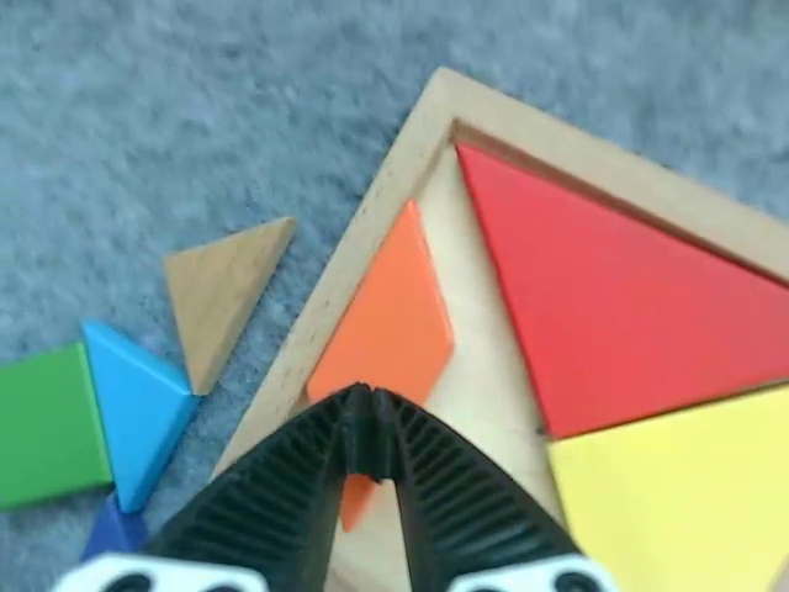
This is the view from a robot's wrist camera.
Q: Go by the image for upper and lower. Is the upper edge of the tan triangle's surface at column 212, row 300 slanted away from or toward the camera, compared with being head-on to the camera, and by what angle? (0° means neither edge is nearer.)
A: Away by 2 degrees
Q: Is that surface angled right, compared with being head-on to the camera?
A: No
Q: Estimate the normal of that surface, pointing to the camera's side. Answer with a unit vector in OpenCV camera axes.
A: [-0.21, -0.03, -0.98]
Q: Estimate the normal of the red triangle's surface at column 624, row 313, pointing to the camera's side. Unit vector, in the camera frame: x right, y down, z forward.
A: [-0.19, -0.07, -0.98]
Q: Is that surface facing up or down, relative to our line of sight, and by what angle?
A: Up by 2 degrees
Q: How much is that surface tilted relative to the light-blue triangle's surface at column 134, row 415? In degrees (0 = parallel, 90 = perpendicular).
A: 1 degree
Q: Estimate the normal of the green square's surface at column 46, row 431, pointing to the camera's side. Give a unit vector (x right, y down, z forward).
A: [-0.17, -0.08, -0.98]
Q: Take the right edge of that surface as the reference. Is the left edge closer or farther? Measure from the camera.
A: Farther
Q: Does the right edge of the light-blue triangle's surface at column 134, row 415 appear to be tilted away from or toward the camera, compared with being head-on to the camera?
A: Toward
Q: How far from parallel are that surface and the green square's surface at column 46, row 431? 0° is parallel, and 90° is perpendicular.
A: 3 degrees
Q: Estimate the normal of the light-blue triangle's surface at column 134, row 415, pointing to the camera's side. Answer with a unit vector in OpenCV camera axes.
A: [-0.20, -0.05, -0.98]
